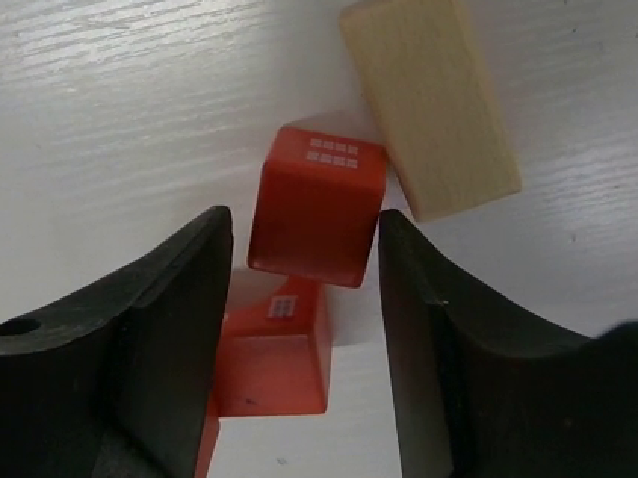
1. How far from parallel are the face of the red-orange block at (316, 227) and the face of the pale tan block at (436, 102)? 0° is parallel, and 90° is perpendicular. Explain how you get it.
Normal (right, down, forward): [-0.06, 0.44, -0.90]
Other normal: [-0.09, 0.48, -0.87]
Result: 3 degrees
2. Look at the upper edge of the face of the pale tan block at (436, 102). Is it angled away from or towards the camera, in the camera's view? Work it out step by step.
Normal (right, down, forward): [-0.09, 0.48, -0.87]
Result: towards the camera
